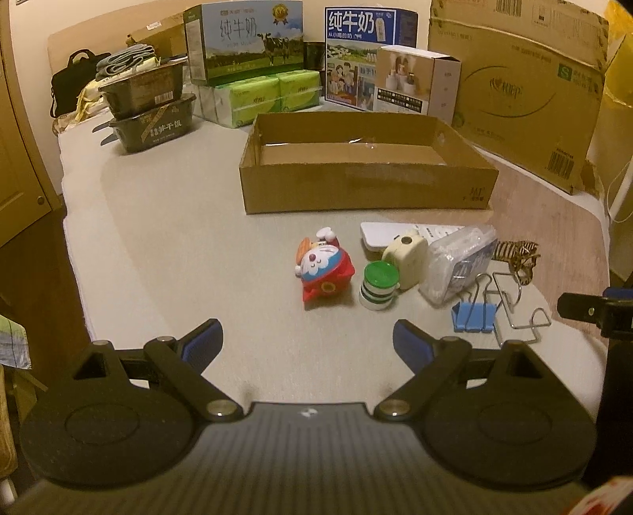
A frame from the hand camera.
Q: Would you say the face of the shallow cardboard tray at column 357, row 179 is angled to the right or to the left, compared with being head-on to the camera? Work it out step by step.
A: Normal (right, down, forward): (0.08, 0.72, -0.69)
Result: to the right
